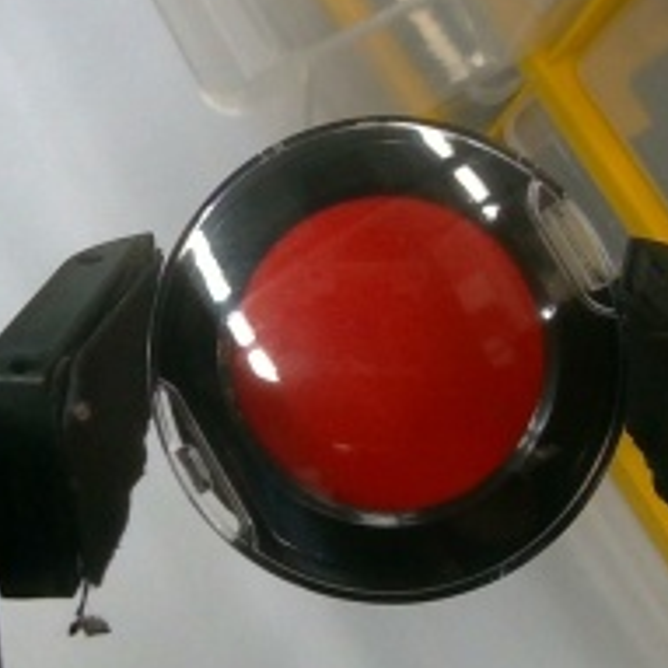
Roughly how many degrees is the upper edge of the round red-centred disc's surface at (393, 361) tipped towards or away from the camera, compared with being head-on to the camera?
towards by 4°
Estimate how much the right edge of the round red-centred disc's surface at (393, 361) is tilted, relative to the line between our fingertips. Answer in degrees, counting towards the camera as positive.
1
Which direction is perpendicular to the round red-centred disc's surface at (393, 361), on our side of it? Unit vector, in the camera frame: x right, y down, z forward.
x=0.03, y=0.03, z=-1.00
